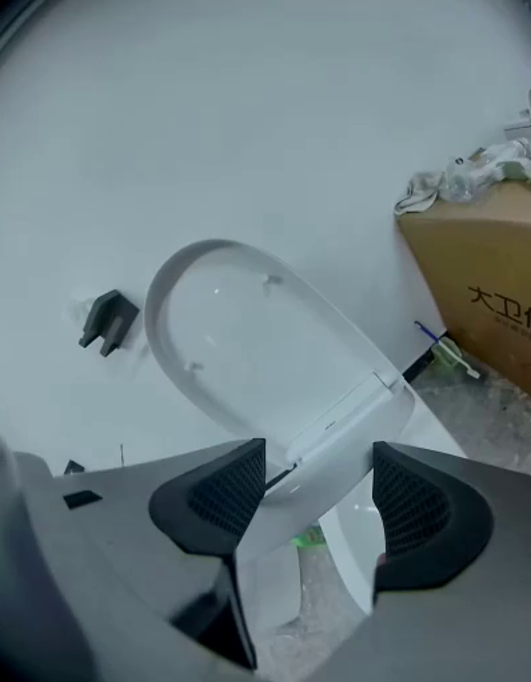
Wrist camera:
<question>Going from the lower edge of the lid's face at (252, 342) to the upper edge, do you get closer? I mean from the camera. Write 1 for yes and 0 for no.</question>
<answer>1</answer>
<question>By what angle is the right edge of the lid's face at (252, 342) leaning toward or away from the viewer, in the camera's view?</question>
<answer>toward by 10 degrees</answer>
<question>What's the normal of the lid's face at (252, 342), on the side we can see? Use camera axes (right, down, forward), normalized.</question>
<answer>x=-0.10, y=0.33, z=-0.94</answer>
